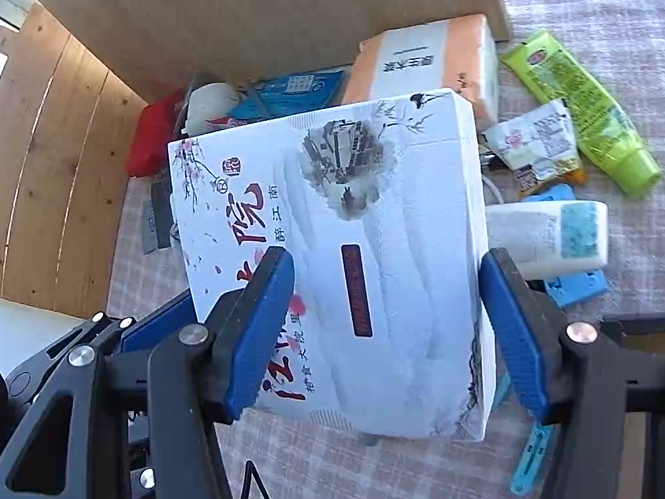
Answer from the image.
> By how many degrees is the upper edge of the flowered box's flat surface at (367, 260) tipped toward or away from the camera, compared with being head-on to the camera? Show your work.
Normal (right, down, forward): (-0.43, 0.18, -0.89)
Result: 13 degrees toward
